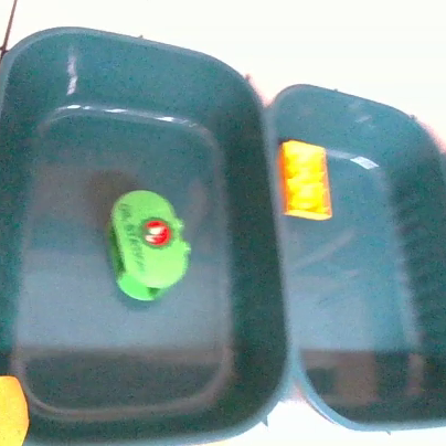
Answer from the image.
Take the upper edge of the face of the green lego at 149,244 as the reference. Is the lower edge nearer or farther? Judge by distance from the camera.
nearer
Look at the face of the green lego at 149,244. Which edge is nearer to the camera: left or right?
left
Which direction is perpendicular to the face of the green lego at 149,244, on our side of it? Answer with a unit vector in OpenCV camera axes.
x=0.33, y=-0.40, z=-0.86
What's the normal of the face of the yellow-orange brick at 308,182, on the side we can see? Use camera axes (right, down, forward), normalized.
x=0.30, y=-0.34, z=-0.89
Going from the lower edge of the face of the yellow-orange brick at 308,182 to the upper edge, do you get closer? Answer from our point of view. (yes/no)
no
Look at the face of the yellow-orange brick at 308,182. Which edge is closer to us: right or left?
left
